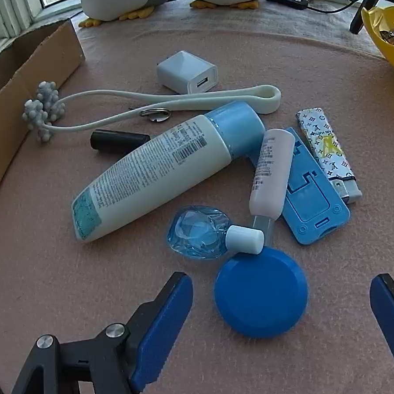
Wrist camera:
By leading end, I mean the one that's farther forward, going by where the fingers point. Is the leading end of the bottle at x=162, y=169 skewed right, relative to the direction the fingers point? yes
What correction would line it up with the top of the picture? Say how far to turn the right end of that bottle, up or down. turn it 31° down
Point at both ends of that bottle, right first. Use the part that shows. x=259, y=117 and x=71, y=229
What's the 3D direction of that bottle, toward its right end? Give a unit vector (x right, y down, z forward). x=0.86, y=-0.50, z=0.02
